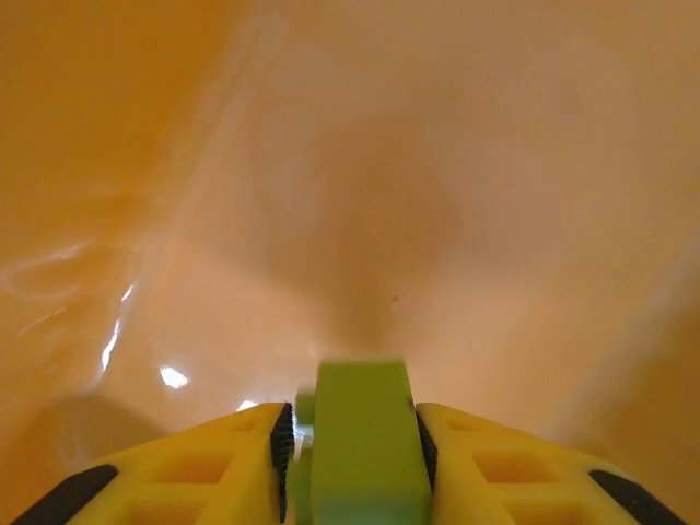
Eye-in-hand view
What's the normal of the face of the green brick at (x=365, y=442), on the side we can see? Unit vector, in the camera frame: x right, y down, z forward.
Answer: [-0.05, -0.85, -0.52]
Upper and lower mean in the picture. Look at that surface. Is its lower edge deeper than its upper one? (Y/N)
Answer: N
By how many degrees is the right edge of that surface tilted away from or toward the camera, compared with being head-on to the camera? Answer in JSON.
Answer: {"direction": "toward", "degrees": 2}
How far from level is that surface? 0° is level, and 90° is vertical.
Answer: 73°
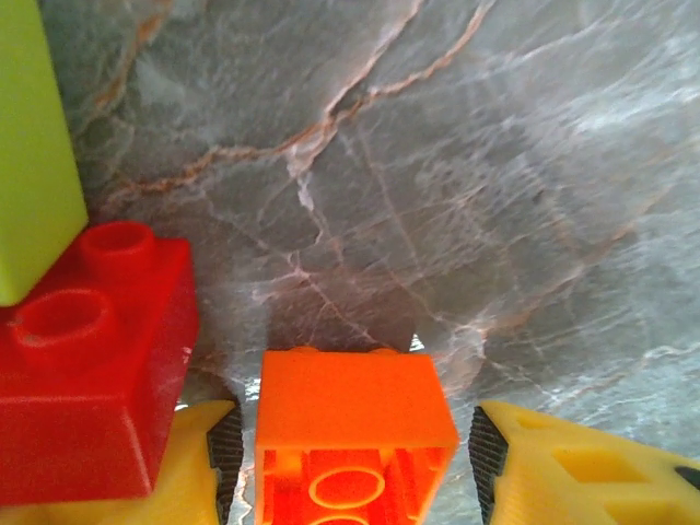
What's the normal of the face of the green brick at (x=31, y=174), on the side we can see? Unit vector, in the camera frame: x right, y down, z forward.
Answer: [0.98, 0.01, 0.18]
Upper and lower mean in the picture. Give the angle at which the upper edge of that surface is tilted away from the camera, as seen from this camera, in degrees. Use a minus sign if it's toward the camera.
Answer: 2
